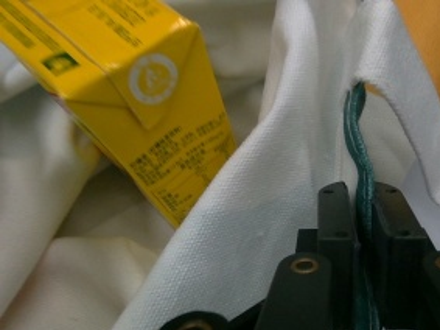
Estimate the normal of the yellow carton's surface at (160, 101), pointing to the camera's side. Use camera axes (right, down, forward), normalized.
[0.58, 0.56, -0.59]
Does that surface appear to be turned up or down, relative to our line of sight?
down
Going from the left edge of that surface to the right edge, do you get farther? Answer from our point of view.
yes
